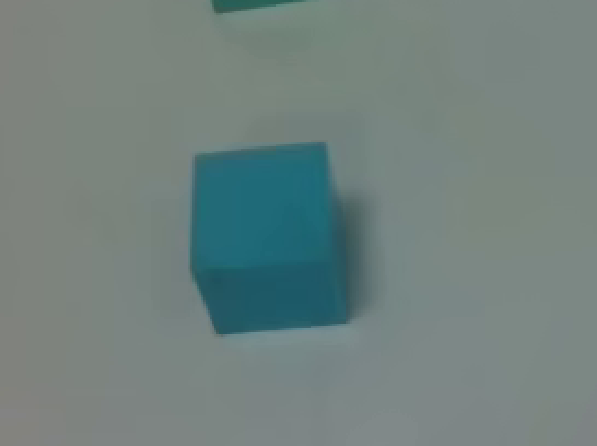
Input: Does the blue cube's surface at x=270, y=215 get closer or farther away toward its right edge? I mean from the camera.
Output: Closer.
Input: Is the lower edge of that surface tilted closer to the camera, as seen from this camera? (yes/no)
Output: Yes.
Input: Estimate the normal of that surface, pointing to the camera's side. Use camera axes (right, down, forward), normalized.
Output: [-0.12, -0.54, -0.83]
